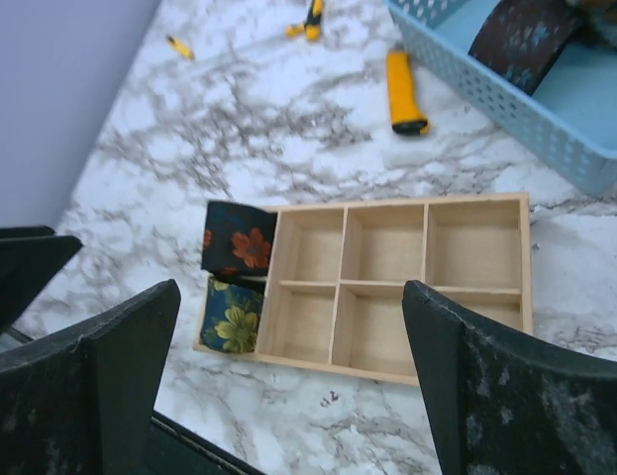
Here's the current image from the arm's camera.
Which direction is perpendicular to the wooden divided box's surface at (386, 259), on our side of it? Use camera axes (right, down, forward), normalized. x=-0.43, y=-0.33, z=-0.84
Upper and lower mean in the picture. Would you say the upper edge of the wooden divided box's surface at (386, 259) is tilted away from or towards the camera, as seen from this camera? away
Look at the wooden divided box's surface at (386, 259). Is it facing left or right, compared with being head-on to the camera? left
